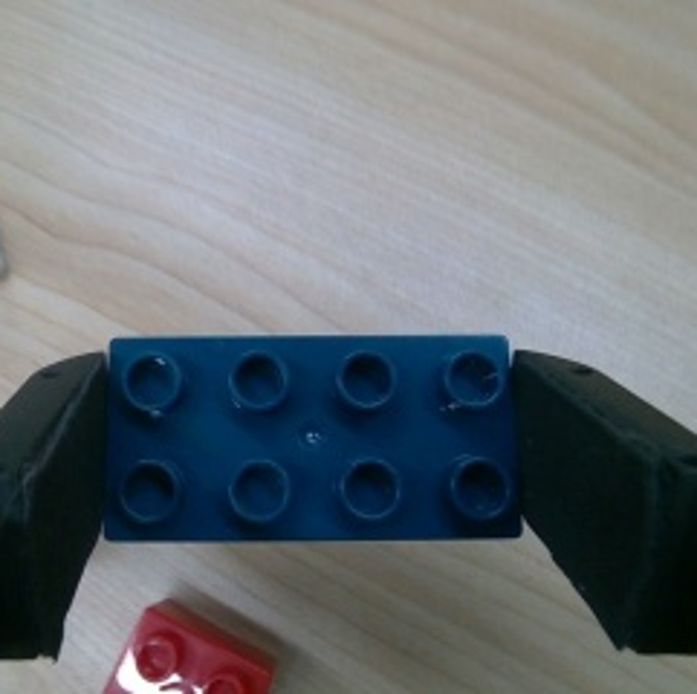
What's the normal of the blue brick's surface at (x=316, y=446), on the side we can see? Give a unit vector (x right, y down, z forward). (0.11, -0.18, -0.98)
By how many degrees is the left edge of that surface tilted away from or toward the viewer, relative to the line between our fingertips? 2° away from the viewer
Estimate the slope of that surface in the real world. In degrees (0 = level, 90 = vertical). 7°
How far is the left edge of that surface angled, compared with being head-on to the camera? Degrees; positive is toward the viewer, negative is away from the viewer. 4
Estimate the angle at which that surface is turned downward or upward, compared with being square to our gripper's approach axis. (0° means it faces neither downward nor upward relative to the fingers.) 28° upward
